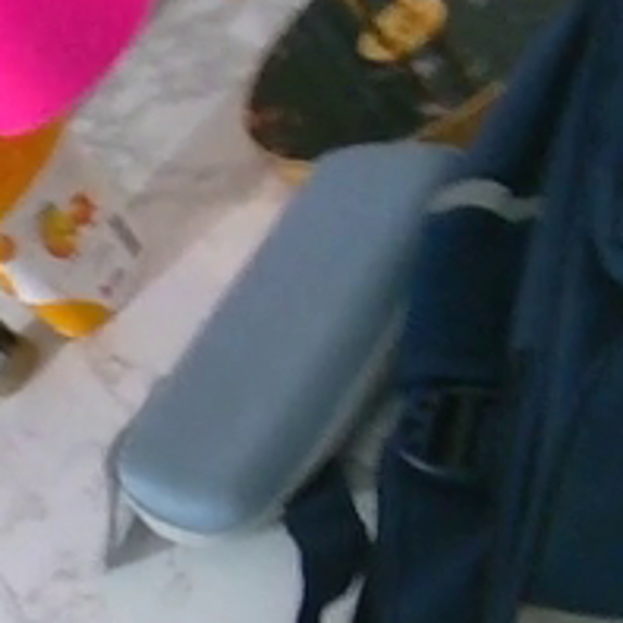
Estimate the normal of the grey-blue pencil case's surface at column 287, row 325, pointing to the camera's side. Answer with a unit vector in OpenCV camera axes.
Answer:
(-0.51, -0.57, -0.65)
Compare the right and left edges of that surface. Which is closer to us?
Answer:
the right edge
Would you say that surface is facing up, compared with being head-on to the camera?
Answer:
yes
